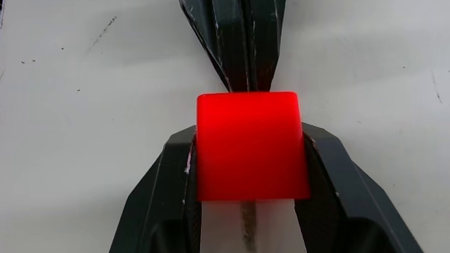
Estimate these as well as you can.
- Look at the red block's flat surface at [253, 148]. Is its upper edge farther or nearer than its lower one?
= Farther.
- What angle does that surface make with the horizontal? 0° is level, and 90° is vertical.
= 3 degrees.
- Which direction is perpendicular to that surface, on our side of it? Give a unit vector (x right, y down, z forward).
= x=-0.05, y=-0.26, z=-0.97
